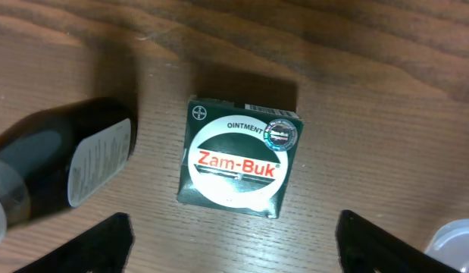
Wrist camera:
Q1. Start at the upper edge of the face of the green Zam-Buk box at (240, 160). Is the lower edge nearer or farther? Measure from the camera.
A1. farther

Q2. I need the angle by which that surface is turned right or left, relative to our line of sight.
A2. left by 2 deg

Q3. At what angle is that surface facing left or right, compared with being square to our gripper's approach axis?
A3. left by 5 deg

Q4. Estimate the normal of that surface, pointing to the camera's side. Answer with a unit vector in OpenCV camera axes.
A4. x=-0.06, y=0.26, z=-0.96

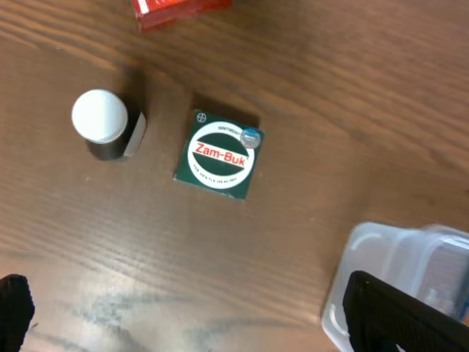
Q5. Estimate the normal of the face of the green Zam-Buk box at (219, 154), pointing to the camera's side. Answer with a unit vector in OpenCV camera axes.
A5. x=0.20, y=-0.02, z=-0.98

